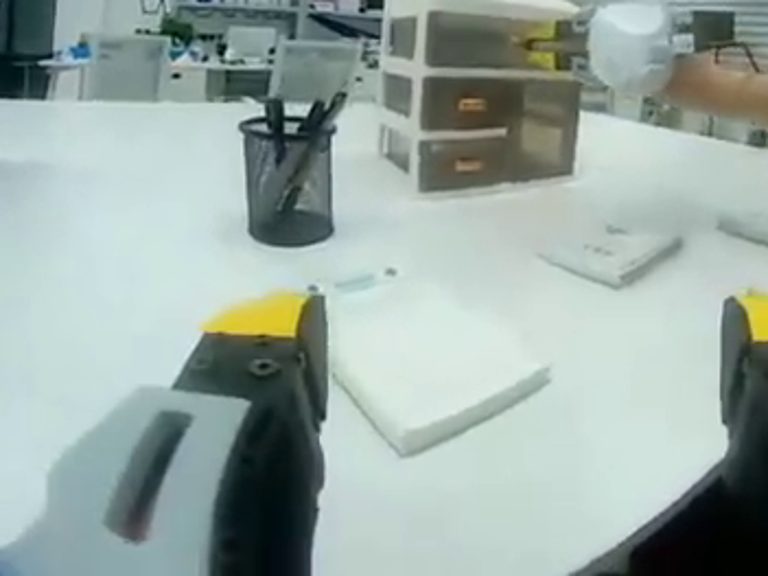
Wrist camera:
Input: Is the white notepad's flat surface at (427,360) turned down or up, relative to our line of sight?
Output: Up
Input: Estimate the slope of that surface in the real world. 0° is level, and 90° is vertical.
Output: 1°
